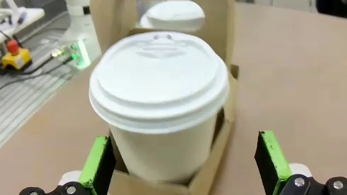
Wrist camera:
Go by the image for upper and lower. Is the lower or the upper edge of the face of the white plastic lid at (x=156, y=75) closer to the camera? The lower edge.
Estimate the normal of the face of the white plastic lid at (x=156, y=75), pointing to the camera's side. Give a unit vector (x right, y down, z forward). (-0.02, -0.68, -0.73)
